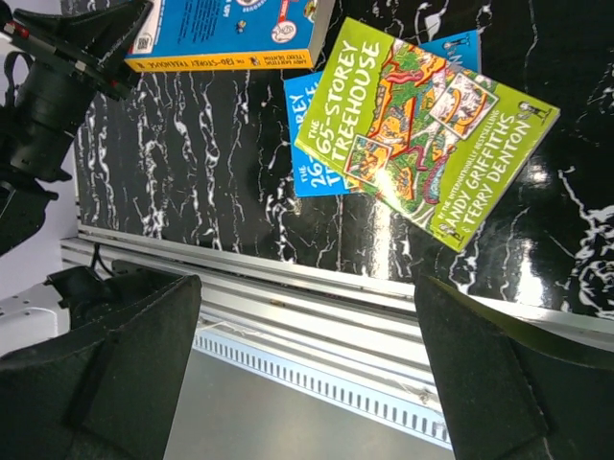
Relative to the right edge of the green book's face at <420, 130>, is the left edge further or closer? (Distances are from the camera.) further
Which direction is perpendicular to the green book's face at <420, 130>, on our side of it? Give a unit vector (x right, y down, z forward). (-0.54, 0.14, -0.83)
